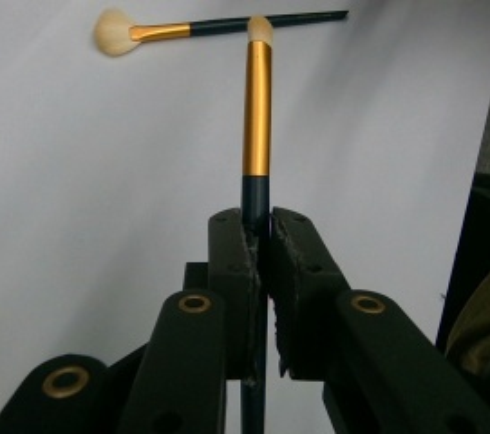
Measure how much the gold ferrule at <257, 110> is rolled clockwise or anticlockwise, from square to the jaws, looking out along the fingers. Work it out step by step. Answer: Ends: upper <260, 40>; lower <255, 174>
Axis, lower to upper (right, down, forward): (0.04, -1.00, -0.01)
Fingers: (-0.05, -0.30, 0.95)
Result: 2 degrees clockwise
